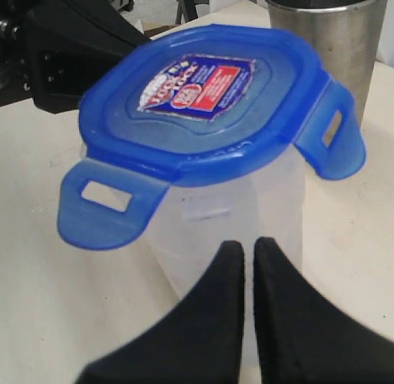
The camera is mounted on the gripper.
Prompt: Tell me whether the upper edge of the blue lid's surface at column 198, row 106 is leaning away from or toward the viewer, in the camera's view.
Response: Away.

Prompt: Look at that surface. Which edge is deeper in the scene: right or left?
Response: Left.

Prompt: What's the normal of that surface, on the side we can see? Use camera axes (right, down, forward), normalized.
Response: [-0.25, -0.62, -0.74]

